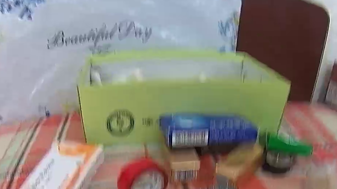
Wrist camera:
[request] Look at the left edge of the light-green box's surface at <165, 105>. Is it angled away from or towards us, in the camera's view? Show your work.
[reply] Normal (right, down, forward): (0.18, 0.37, -0.91)
Result: Towards us.
